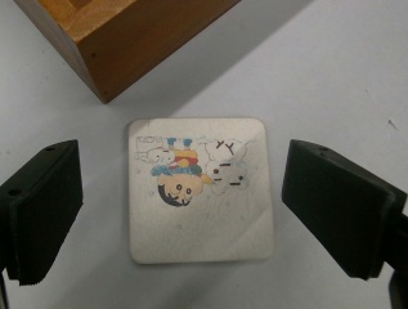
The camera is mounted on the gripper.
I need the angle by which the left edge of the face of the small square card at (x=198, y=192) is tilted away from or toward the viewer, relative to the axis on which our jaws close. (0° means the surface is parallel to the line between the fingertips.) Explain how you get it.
Normal (right, down, forward): [0.18, -0.13, -0.98]
Line between the fingertips: [0.99, 0.00, 0.14]
Result: 2 deg toward

